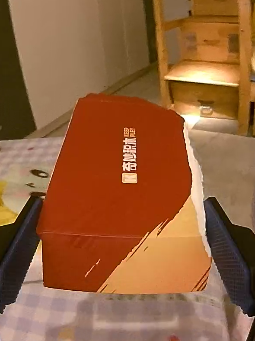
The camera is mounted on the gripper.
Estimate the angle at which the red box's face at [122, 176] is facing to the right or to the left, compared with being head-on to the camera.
to the right by 3°

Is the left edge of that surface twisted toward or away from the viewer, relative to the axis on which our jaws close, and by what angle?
toward the viewer by 2°

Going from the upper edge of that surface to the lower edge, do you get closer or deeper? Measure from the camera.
closer

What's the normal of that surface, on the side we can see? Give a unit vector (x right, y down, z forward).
(0.04, -0.76, -0.65)

